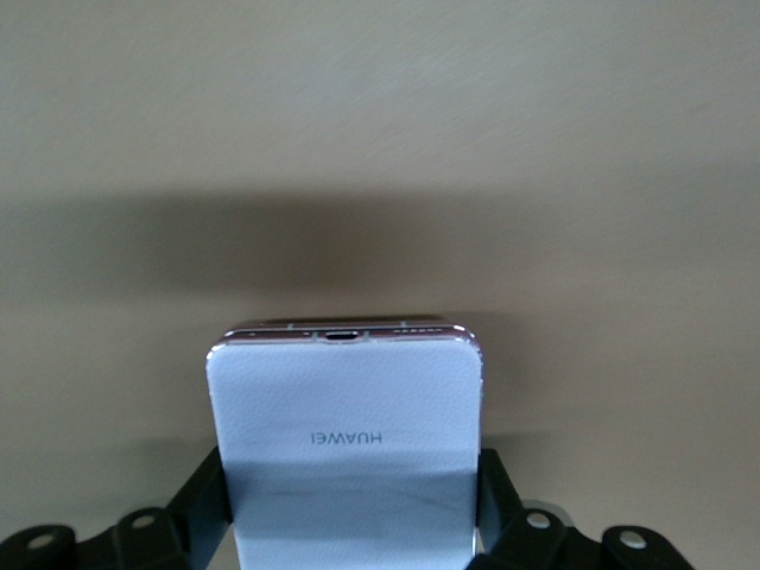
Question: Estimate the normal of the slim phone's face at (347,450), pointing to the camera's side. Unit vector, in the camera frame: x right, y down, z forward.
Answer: x=0.01, y=0.26, z=-0.97

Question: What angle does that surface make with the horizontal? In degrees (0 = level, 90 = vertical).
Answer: 3°

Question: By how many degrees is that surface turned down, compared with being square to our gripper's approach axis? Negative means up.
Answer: 10

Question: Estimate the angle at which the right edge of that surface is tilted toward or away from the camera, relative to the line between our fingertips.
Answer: away from the camera by 1°

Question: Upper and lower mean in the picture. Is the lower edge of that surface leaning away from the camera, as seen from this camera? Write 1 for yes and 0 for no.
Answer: 1

